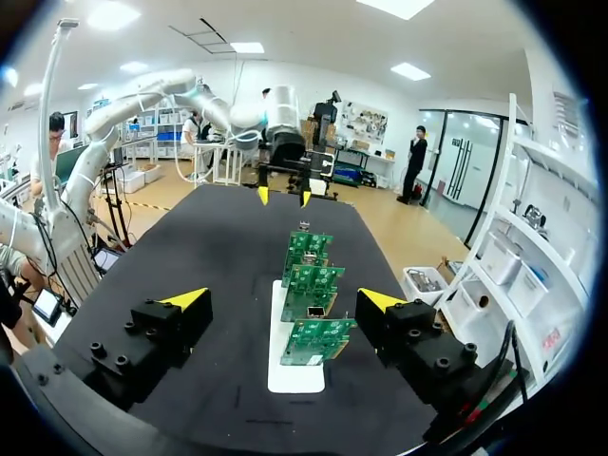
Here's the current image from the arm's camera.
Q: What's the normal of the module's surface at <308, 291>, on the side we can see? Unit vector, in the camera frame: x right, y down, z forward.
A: [0.07, 0.48, -0.87]
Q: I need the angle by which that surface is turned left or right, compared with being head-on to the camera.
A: 7 degrees right
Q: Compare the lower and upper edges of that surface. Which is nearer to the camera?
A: the upper edge
